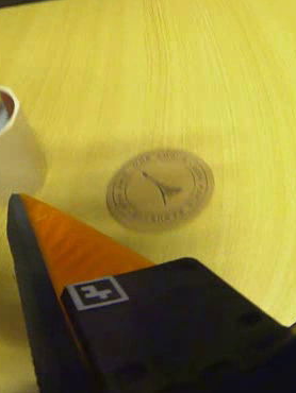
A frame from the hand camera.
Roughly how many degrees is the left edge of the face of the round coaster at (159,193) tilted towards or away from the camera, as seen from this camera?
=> away by 2°
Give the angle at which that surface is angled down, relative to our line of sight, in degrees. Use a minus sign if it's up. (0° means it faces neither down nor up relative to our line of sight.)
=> -27
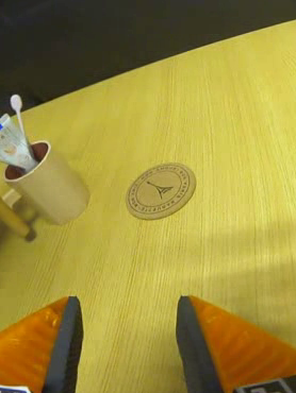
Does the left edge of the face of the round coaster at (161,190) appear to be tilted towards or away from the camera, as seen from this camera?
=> away
